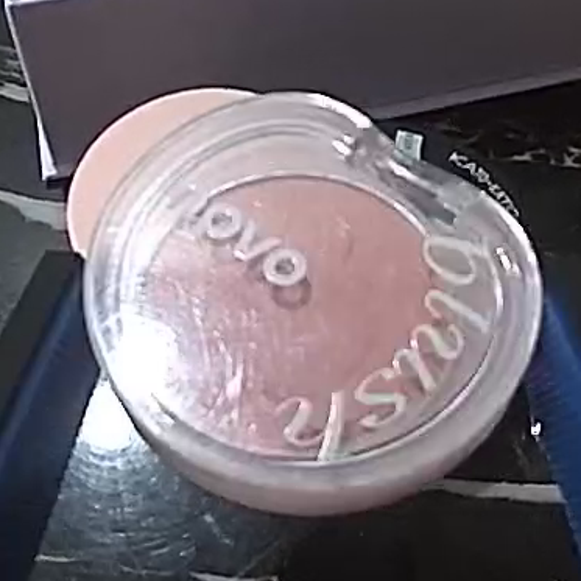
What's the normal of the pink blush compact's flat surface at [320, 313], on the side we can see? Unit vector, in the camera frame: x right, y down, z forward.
[0.00, -0.46, -0.89]
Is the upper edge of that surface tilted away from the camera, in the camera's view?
yes
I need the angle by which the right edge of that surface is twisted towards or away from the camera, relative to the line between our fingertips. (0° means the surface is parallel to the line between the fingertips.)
0 deg
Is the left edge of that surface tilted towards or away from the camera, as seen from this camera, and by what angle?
towards the camera by 2 deg
